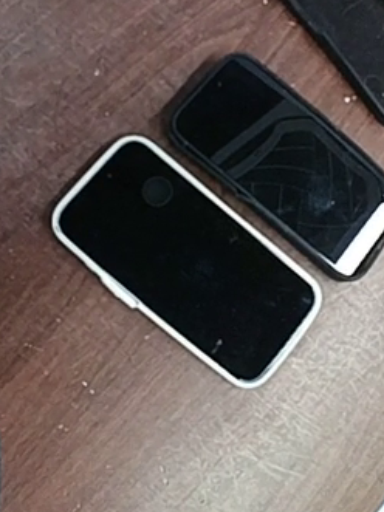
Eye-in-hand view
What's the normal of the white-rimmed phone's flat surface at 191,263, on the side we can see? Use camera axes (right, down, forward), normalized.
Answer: x=0.14, y=-0.10, z=-0.98
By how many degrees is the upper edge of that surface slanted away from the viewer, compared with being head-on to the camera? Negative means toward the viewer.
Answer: 5
